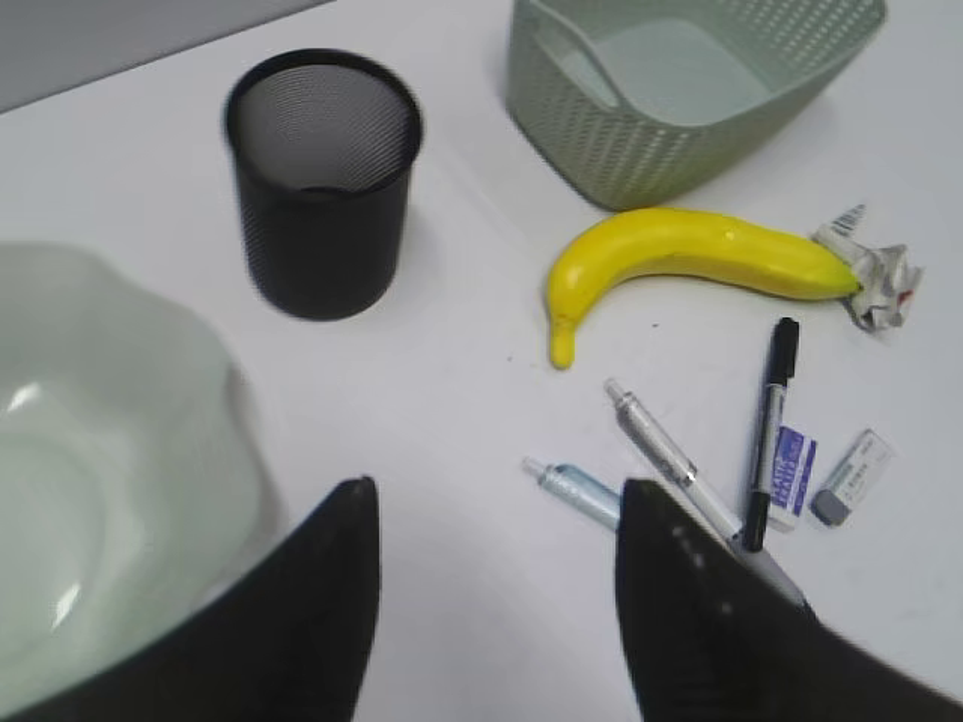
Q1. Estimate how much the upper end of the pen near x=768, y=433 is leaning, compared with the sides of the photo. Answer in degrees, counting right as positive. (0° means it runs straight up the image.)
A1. 9

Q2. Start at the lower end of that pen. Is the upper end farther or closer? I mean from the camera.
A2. farther

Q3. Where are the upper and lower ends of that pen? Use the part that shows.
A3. x=787, y=317 and x=750, y=551

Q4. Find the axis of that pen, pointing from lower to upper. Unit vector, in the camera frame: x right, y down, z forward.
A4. x=0.35, y=-0.78, z=0.52

